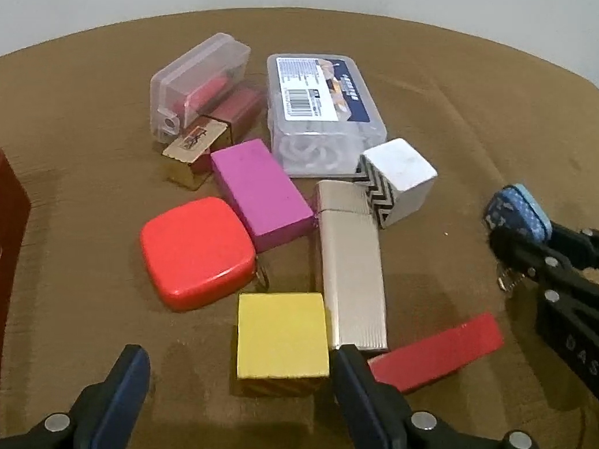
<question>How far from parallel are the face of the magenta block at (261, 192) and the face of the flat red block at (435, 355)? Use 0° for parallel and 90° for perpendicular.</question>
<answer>1 degree</answer>
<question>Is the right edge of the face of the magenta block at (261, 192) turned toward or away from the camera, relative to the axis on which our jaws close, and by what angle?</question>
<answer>0 degrees</answer>
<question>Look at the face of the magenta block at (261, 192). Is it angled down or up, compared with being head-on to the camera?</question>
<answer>Up</answer>
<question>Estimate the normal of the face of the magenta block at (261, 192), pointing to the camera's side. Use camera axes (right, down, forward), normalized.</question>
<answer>(0.15, -0.55, -0.82)</answer>
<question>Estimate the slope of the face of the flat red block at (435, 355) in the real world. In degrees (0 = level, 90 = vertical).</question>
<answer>2 degrees</answer>
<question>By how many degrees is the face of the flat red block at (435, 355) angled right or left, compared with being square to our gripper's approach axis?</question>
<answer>Left by 2 degrees</answer>
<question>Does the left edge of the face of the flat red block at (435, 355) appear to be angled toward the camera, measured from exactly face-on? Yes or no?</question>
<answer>Yes</answer>
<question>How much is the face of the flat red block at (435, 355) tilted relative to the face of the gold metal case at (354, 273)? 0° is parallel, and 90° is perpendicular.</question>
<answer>1 degree</answer>
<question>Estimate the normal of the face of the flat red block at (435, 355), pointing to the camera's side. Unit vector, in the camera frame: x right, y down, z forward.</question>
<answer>(0.12, -0.55, -0.82)</answer>
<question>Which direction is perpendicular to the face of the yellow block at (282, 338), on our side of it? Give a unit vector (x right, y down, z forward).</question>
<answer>(0.12, -0.58, -0.80)</answer>
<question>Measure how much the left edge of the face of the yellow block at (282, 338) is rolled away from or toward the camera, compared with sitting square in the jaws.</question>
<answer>Away from the camera by 2 degrees</answer>
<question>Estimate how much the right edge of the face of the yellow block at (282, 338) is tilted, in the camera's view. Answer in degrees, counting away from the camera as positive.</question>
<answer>5</answer>
